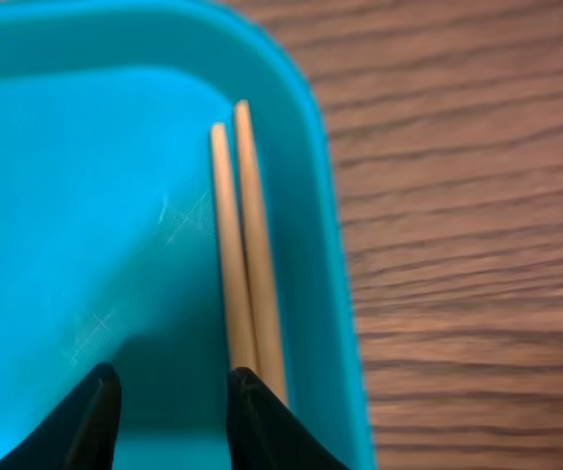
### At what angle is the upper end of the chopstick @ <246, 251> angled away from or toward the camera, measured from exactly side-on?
7 degrees away from the camera.

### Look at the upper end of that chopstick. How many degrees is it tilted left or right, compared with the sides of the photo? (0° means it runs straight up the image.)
6 degrees left.

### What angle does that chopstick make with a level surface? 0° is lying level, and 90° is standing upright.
2 degrees.

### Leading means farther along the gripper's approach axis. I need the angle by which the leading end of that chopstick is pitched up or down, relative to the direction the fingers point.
55 degrees up.

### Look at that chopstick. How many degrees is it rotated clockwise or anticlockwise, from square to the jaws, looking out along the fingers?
6 degrees anticlockwise.

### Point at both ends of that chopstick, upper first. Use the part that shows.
<231, 102> and <261, 405>

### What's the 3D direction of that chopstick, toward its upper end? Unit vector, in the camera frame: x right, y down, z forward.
[-0.11, -0.99, 0.13]

